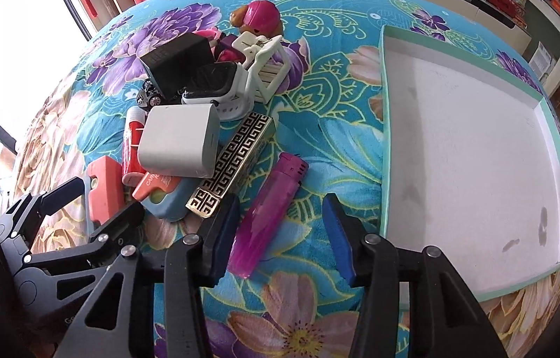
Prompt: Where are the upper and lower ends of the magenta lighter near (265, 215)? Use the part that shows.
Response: (295, 155) and (233, 275)

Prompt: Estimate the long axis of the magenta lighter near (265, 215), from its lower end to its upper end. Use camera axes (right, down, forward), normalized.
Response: (0.43, -0.86, 0.26)

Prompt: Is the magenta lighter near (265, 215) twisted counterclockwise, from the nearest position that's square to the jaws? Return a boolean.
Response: false

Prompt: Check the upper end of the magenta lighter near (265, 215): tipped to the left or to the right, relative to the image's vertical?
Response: right

